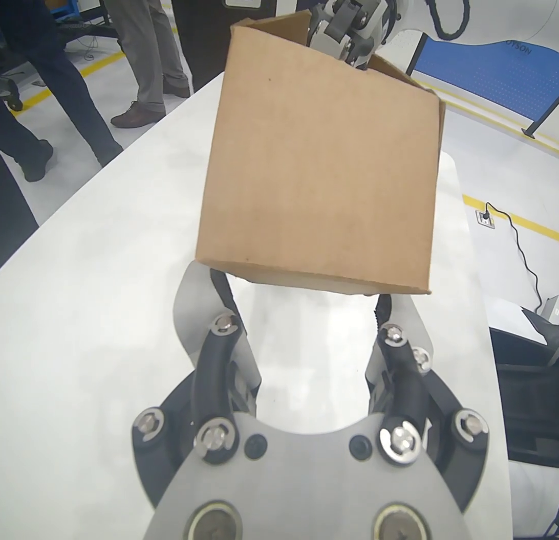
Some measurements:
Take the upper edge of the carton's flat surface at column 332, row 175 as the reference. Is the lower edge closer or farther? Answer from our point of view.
Closer
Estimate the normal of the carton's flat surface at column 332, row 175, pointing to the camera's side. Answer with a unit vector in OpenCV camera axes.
(0.02, -0.10, -0.99)
